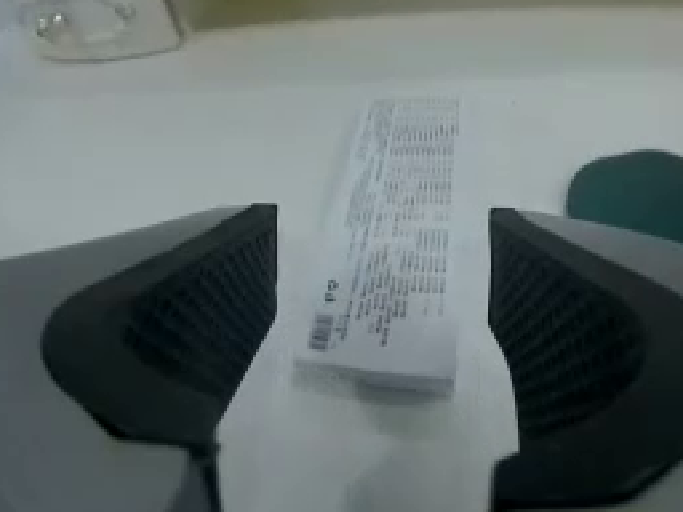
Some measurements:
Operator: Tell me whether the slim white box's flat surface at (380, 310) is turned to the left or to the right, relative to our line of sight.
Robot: To the left.
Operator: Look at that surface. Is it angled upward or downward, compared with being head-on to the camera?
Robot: Upward.
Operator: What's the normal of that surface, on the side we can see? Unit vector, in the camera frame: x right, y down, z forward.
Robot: [-0.22, -0.43, -0.87]
